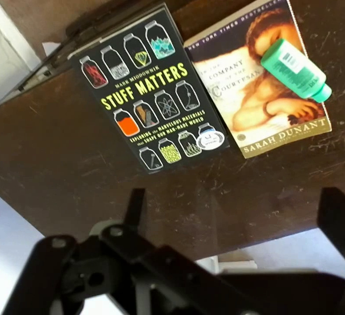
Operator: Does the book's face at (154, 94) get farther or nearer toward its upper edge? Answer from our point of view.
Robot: nearer
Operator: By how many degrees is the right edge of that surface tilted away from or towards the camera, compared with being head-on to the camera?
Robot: towards by 7°
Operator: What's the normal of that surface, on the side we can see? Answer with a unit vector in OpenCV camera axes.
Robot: x=-0.06, y=0.61, z=-0.79
